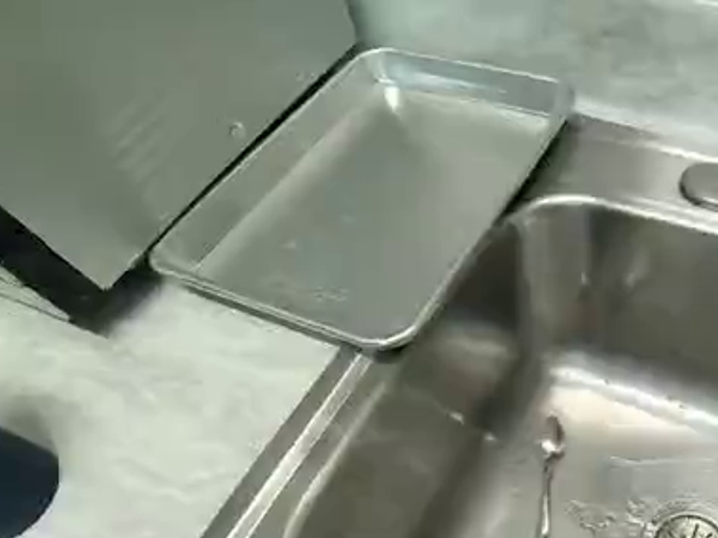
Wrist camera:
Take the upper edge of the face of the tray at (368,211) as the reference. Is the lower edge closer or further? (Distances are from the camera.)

closer

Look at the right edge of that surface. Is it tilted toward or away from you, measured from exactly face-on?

toward me

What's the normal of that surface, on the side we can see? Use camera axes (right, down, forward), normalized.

x=-0.35, y=-0.70, z=-0.62

